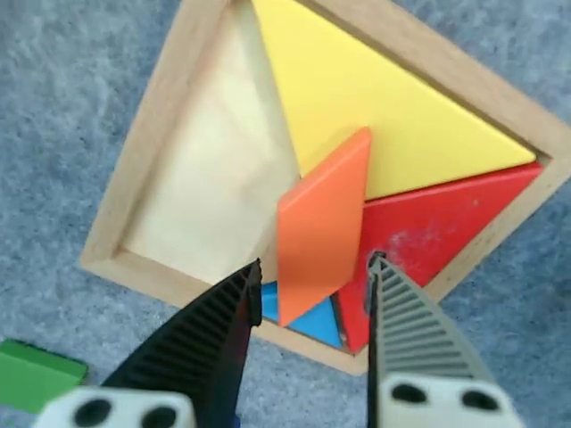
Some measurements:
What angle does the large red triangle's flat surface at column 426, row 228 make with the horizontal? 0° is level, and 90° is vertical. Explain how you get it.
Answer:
Normal (right, down, forward): x=0.00, y=0.51, z=-0.86
Up: x=-0.01, y=0.51, z=-0.86
Result: 1 degree.
